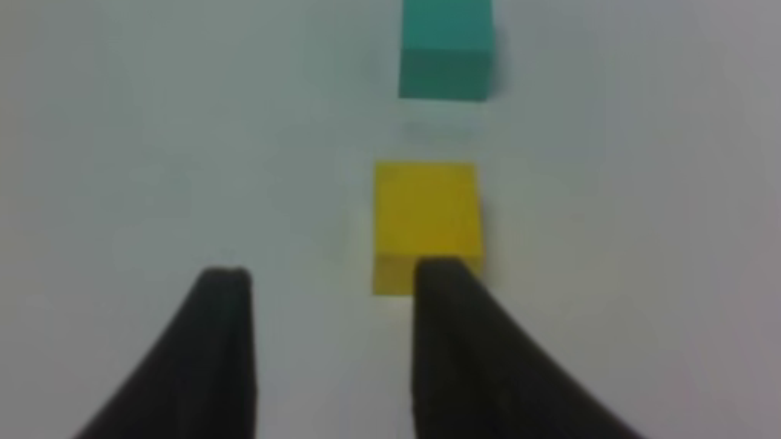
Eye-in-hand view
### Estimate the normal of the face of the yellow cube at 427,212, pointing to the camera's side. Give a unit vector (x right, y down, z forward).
(0.05, -0.47, -0.88)

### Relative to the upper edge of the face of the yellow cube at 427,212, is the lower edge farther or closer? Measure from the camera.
Closer

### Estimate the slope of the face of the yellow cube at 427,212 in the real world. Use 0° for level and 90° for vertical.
1°

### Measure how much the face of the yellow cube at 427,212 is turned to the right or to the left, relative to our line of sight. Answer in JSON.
{"direction": "right", "degrees": 5}

